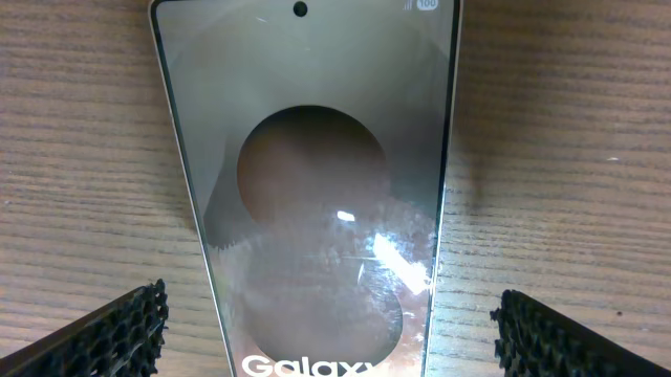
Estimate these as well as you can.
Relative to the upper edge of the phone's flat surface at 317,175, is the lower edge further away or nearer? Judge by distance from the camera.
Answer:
further away
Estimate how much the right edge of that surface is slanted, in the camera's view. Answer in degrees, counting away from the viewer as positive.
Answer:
-5
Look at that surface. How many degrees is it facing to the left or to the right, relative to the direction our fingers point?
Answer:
2 degrees left
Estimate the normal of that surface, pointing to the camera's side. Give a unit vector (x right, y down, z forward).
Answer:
[-0.04, 0.40, -0.92]
